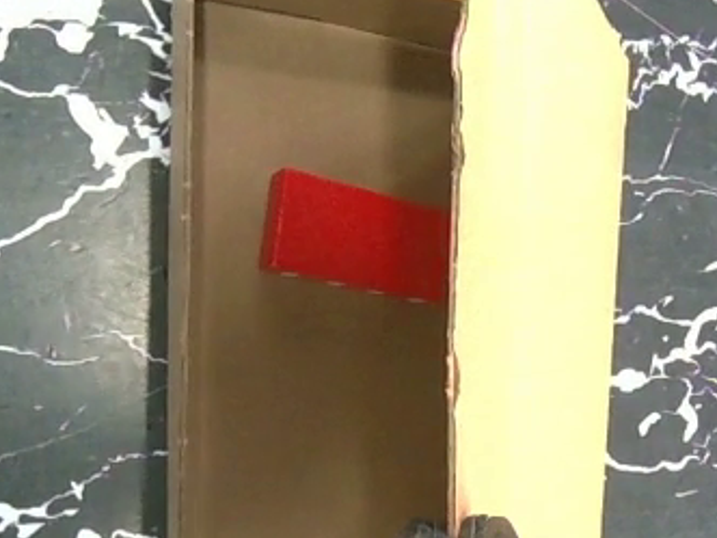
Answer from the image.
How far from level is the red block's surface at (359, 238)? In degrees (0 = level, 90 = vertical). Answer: 5 deg
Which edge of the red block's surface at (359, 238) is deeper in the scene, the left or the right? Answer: Right
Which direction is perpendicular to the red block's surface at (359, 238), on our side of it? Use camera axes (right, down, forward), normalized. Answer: [0.31, 0.01, -0.95]
